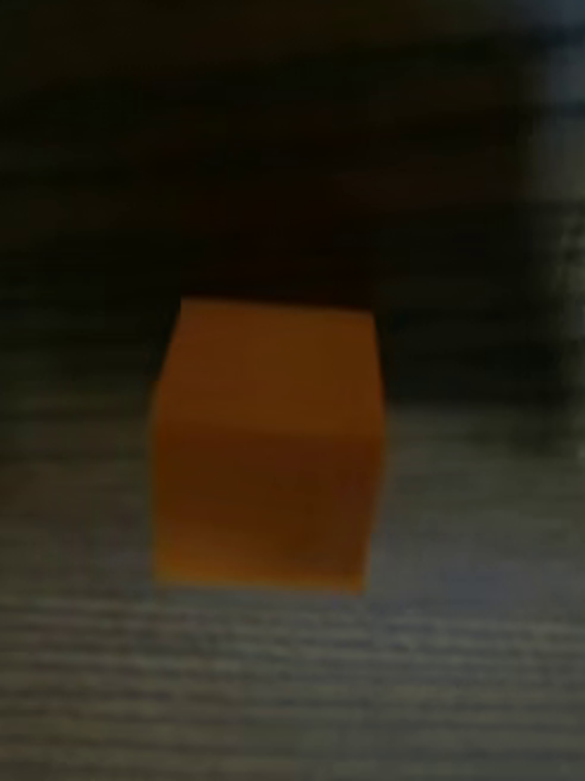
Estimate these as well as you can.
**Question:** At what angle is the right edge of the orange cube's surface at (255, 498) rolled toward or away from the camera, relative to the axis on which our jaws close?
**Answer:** away by 3°

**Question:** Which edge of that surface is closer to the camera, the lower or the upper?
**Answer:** upper

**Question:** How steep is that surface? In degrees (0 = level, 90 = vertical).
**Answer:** 4°

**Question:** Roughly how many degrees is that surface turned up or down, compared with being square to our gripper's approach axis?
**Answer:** down by 1°

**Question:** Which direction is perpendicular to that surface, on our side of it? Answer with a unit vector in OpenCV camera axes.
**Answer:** (-0.05, 0.51, -0.86)

